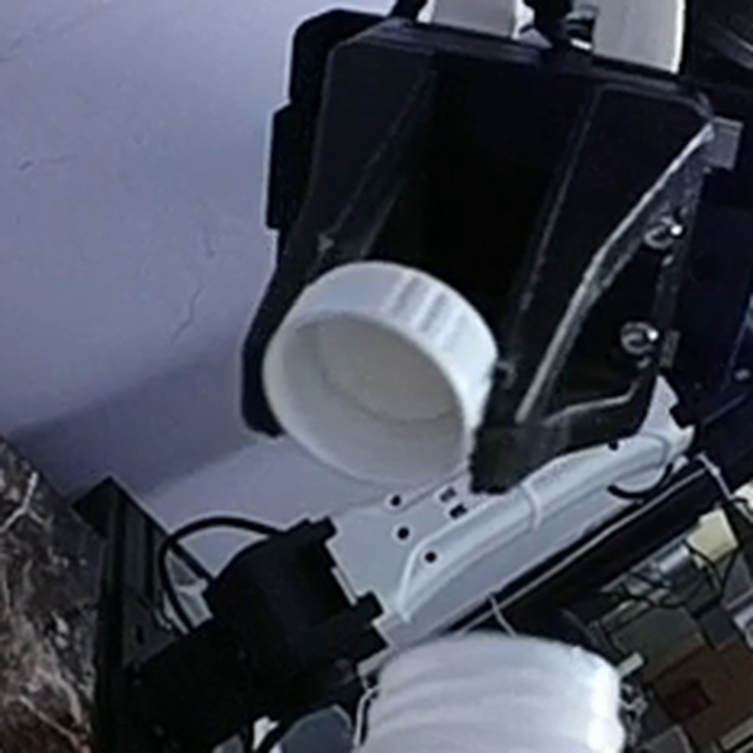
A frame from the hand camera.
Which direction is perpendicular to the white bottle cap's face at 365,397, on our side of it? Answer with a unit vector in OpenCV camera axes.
(-0.34, 0.50, -0.80)

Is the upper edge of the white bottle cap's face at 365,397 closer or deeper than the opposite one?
Closer

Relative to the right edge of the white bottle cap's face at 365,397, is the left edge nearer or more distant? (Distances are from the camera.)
More distant

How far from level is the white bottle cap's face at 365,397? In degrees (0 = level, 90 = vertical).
63 degrees

